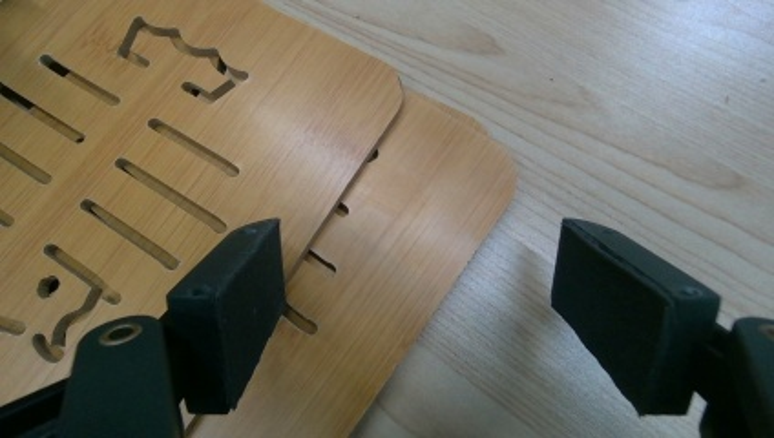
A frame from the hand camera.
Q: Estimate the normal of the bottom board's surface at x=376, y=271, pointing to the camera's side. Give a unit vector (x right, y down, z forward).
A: x=-0.04, y=-0.29, z=-0.95
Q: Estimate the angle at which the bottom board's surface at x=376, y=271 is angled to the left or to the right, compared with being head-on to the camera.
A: 4 degrees left
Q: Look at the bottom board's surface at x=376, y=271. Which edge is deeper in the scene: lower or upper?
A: upper
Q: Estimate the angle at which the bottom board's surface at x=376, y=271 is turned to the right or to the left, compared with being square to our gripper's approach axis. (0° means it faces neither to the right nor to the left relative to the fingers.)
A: 4 degrees left
